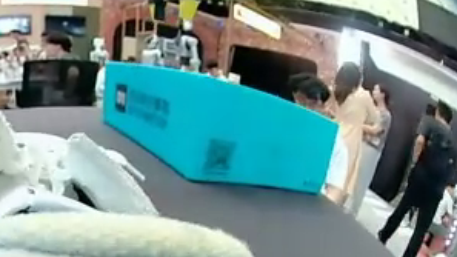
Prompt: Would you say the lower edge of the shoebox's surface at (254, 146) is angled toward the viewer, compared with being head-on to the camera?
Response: no

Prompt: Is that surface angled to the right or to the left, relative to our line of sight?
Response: right

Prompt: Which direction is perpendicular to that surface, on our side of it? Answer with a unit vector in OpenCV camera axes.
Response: x=0.60, y=0.24, z=-0.76

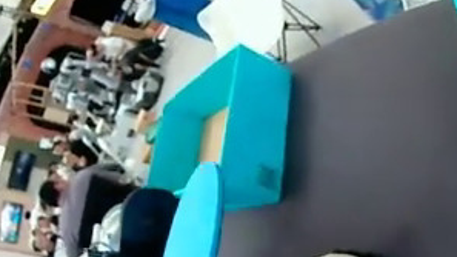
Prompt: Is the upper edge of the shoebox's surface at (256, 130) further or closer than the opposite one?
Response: further

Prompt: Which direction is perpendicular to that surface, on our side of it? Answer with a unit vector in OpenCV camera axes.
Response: x=0.58, y=-0.29, z=-0.77

